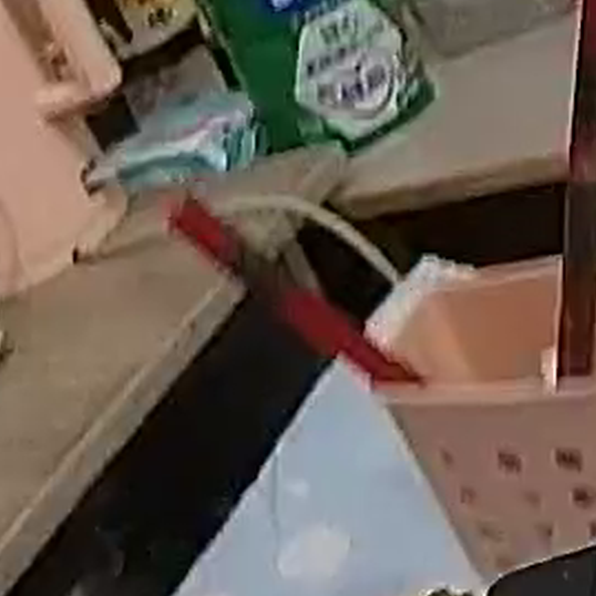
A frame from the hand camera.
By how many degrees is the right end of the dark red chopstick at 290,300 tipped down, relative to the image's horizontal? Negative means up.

37

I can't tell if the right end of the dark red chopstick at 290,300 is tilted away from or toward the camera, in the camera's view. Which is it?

Away from the camera

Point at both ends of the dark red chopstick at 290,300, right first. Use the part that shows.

413,391 and 170,207

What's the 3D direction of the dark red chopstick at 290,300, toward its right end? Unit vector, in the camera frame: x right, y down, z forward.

x=0.74, y=0.55, z=0.38

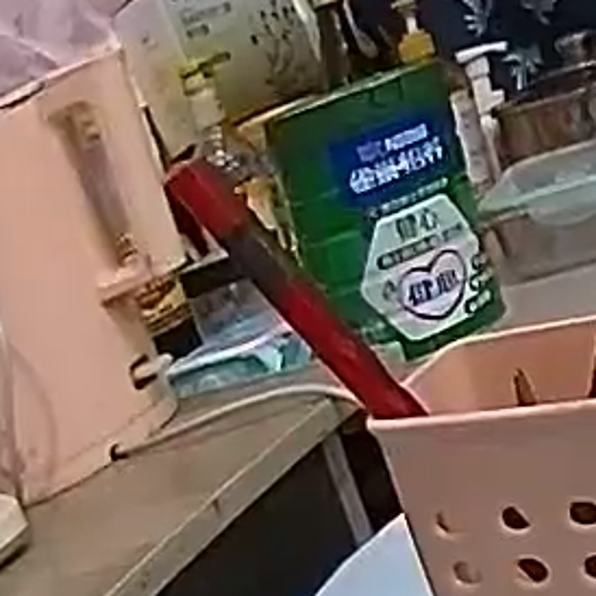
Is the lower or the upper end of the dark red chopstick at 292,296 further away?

The lower end

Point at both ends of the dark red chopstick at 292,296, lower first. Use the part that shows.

411,426 and 179,164

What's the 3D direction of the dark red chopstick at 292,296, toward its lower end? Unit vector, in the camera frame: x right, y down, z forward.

x=0.67, y=0.71, z=0.21

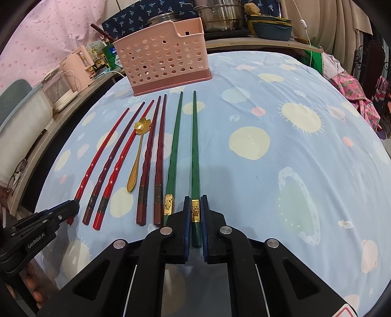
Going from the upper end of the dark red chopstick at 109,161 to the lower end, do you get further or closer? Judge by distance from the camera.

Closer

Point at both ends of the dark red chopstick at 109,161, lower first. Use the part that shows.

85,224 and 144,102

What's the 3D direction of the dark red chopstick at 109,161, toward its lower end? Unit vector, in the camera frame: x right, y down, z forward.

x=-0.12, y=0.79, z=-0.61

